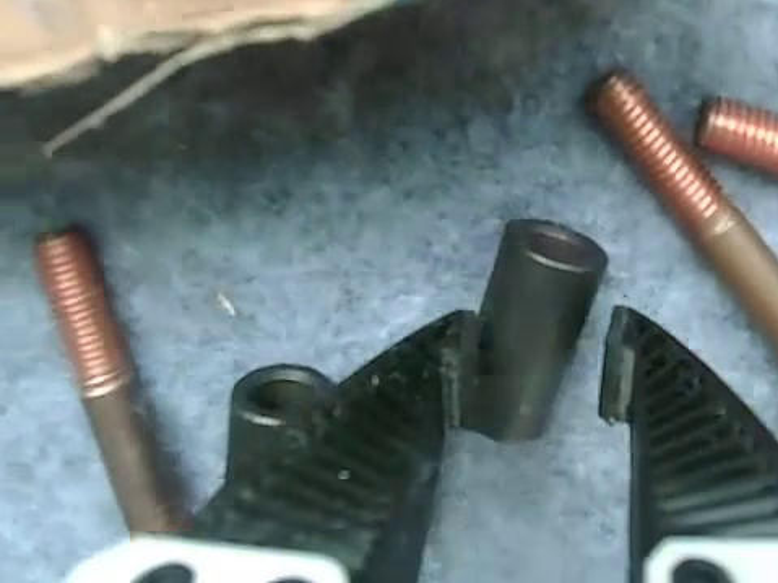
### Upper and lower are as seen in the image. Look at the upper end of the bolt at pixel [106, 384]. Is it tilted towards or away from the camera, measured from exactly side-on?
towards

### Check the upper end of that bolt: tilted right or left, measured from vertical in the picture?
left

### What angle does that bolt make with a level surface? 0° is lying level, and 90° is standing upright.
6 deg

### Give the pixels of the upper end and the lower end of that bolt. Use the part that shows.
[57, 232] and [157, 539]

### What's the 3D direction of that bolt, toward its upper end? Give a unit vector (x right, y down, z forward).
x=-0.24, y=-0.94, z=-0.25

